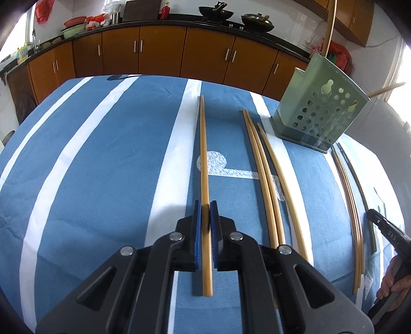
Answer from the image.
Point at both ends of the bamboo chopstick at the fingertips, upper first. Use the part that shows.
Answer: column 201, row 95 and column 208, row 296
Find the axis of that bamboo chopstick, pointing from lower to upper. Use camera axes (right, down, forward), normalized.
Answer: [-0.03, -0.79, 0.62]
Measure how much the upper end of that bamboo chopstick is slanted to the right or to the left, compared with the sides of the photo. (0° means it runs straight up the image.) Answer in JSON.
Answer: {"direction": "left", "degrees": 2}
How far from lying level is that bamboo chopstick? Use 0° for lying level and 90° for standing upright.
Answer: 1°
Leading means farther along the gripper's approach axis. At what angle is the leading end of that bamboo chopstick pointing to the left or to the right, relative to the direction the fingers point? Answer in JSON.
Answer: {"direction": "left", "degrees": 2}
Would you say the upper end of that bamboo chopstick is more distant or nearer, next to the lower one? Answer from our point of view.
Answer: more distant
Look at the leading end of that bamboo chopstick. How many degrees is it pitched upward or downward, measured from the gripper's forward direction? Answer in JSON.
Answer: {"direction": "up", "degrees": 37}
